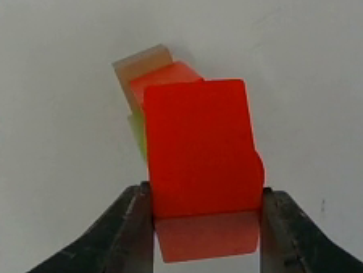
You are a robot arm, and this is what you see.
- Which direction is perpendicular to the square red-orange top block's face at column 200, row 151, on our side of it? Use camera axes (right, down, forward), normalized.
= (0.03, -0.36, -0.93)
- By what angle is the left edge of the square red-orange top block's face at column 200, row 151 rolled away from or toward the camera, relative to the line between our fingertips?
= Toward by 5°.
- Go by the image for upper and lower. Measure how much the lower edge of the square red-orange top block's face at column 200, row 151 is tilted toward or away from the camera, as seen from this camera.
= Toward by 20°.
